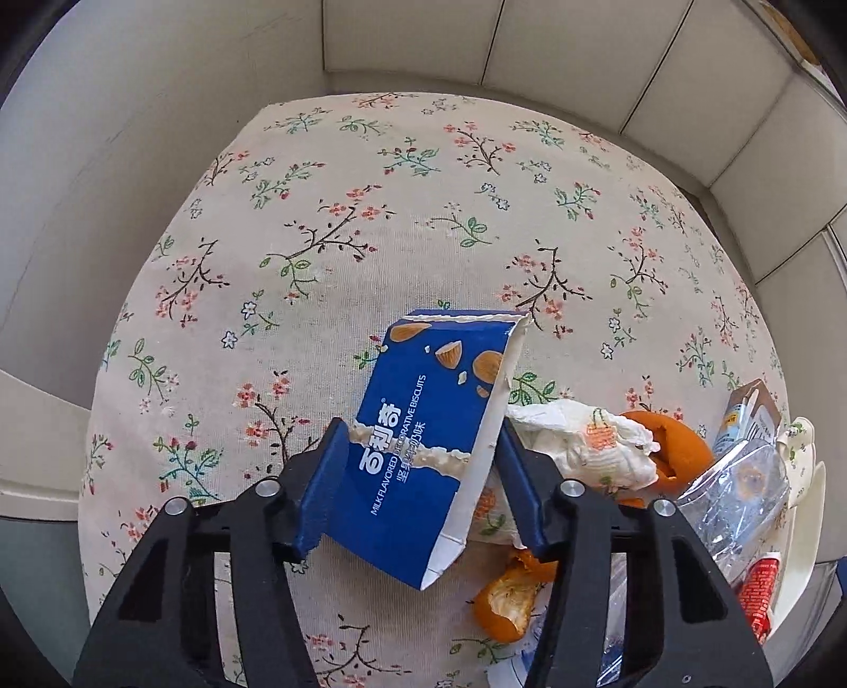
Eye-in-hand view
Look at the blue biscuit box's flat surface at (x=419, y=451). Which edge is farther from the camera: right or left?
Left.
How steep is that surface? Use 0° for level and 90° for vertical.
33 deg.
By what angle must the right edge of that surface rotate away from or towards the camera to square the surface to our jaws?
Turn it away from the camera by 26 deg.
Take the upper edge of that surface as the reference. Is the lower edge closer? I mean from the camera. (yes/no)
Yes.
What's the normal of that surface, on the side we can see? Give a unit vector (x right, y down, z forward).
[-0.43, -0.46, -0.78]
